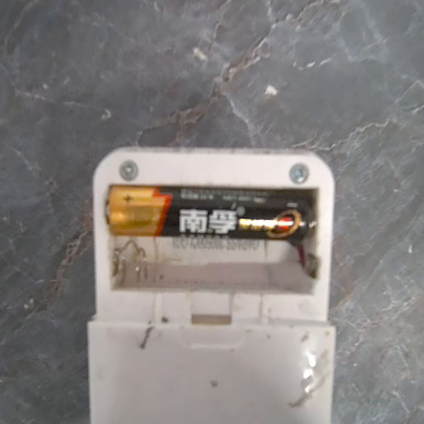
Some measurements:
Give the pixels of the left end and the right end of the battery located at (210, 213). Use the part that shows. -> (107, 209) and (315, 218)
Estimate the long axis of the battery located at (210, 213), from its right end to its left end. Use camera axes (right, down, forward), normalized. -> [-1.00, -0.04, -0.05]
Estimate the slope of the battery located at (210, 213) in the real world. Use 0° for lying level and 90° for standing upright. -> 10°
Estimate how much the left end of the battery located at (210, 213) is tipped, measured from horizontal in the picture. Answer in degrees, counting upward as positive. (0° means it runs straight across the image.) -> 3
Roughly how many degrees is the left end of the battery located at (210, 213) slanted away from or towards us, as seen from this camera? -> towards by 3°
